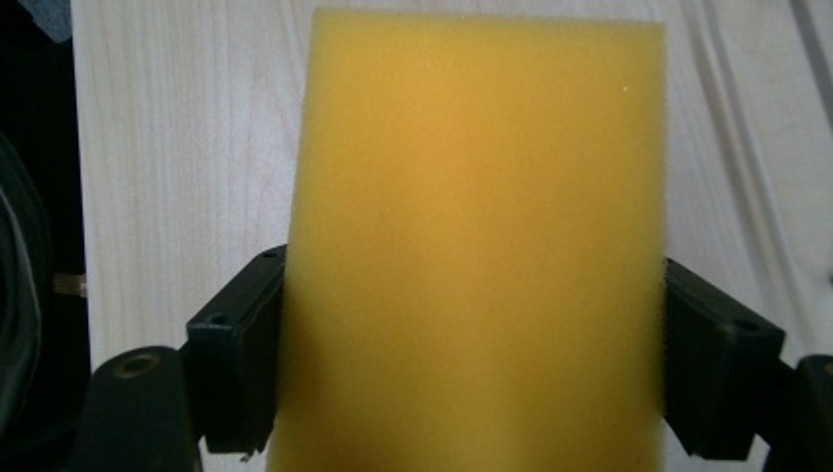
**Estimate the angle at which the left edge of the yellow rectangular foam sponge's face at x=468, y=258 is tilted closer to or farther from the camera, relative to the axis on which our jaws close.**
farther by 2°

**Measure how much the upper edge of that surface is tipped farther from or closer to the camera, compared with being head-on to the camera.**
farther by 2°

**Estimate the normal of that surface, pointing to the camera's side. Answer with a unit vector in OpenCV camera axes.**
(-0.02, -0.09, -1.00)

